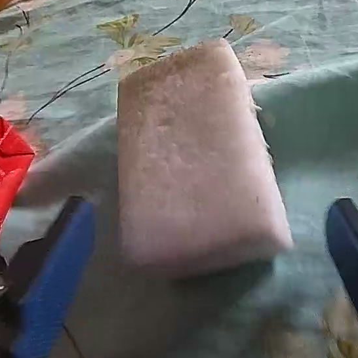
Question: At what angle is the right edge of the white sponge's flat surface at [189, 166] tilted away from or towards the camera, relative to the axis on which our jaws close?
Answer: 19° towards

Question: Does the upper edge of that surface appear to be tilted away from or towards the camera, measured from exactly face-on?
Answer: away

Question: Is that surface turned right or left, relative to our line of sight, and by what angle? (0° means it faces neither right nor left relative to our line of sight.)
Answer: 23° left

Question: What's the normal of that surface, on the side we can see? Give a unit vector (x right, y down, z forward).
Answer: x=-0.38, y=-0.39, z=-0.84

